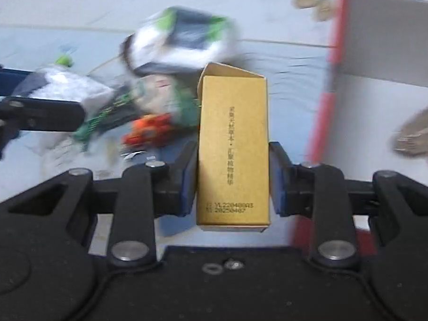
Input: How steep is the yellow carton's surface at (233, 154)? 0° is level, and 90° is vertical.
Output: 16°
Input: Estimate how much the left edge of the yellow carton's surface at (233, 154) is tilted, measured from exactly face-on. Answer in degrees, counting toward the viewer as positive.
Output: 4
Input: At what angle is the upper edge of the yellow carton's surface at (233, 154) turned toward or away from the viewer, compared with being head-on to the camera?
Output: 16° away
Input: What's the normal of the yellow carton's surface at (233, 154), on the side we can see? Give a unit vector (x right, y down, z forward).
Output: [0.02, -0.27, -0.96]
